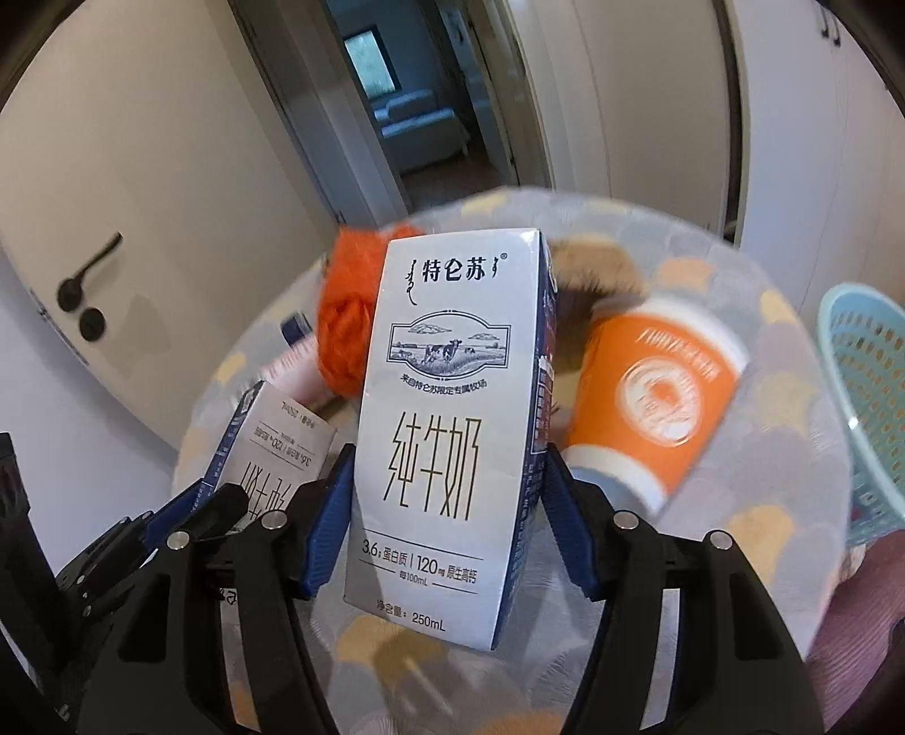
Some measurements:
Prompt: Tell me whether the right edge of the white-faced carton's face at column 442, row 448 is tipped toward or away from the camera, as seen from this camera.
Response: toward

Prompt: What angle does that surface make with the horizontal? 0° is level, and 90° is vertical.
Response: 27 degrees

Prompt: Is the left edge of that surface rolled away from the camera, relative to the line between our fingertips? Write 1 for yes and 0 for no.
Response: 1

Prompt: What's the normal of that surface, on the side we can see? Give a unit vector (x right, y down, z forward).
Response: [-0.35, -0.17, -0.92]

